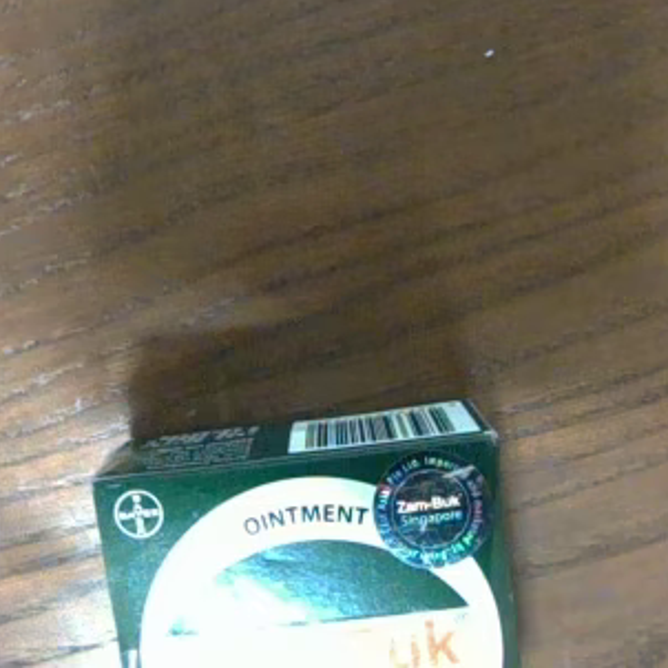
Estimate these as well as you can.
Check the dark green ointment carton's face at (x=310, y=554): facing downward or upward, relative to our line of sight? Down.
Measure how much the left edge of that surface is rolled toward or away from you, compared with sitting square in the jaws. 1° away.
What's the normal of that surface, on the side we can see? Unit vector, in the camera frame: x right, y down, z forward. (-0.02, 0.14, -0.99)
